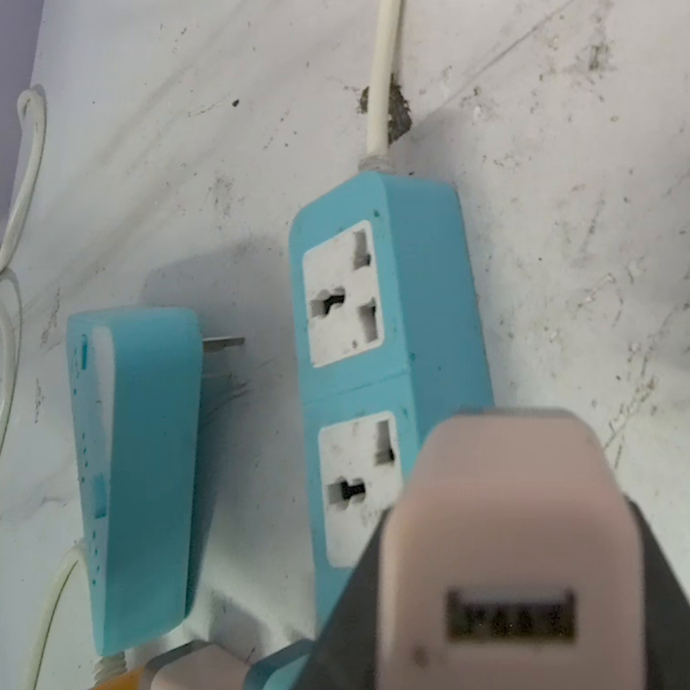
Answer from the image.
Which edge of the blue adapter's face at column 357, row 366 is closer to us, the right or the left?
the right edge
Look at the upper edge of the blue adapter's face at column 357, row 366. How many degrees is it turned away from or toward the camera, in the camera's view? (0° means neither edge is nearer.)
5° toward the camera
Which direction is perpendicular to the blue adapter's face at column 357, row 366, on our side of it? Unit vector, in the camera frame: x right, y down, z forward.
(-0.80, 0.02, -0.60)
